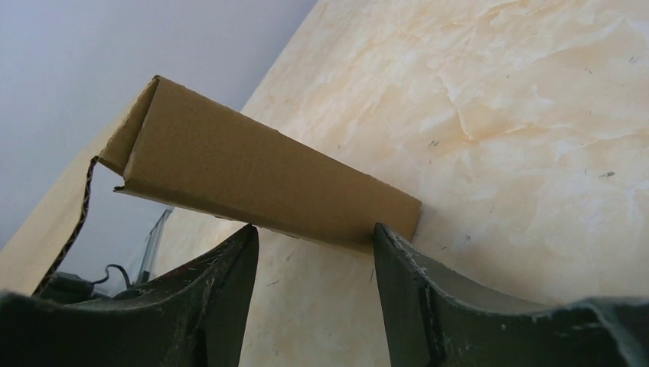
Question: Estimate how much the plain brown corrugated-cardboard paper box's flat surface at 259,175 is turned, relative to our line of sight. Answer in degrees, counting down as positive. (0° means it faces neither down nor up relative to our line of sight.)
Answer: -2

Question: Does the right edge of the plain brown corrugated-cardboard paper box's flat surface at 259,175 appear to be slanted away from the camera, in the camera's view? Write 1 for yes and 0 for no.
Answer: 1

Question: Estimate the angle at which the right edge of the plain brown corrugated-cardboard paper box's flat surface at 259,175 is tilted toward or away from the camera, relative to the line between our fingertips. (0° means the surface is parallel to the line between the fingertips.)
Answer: away from the camera by 36 degrees

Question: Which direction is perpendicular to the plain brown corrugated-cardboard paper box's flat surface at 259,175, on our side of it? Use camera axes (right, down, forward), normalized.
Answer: (0.60, -0.01, -0.80)

